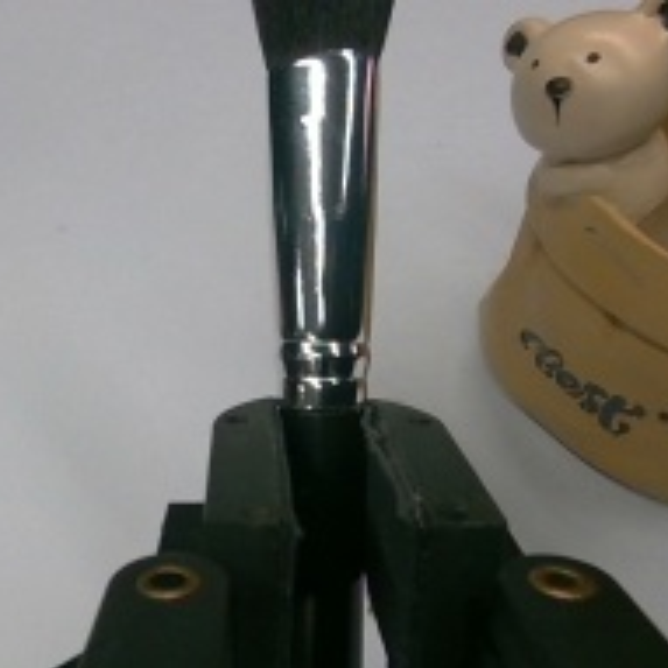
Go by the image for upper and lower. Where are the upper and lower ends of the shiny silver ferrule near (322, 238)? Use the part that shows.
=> (317, 51) and (328, 407)
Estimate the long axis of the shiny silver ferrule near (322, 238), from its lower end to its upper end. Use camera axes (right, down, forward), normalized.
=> [-0.03, -1.00, -0.03]
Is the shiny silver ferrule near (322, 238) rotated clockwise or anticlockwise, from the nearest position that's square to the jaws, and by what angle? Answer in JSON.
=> {"direction": "anticlockwise", "degrees": 3}
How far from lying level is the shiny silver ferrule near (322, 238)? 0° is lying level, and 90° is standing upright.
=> 39 degrees
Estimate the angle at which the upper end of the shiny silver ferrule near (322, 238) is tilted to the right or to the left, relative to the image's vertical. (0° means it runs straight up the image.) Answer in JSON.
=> {"direction": "left", "degrees": 2}
